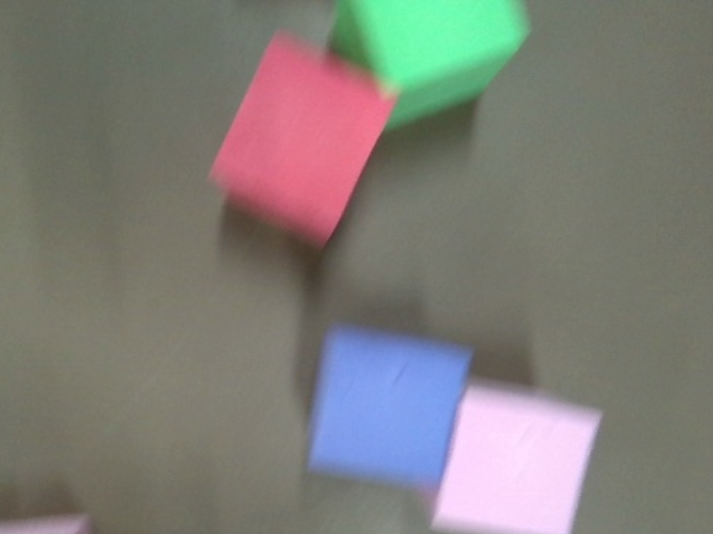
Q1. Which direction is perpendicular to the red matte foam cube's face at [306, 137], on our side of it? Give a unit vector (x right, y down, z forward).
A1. [0.12, -0.07, -0.99]

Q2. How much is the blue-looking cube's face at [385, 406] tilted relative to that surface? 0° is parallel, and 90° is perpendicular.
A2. 2°

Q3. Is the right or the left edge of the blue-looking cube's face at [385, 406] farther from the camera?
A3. right

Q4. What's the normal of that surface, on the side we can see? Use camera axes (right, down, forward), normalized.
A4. [0.11, -0.04, -0.99]

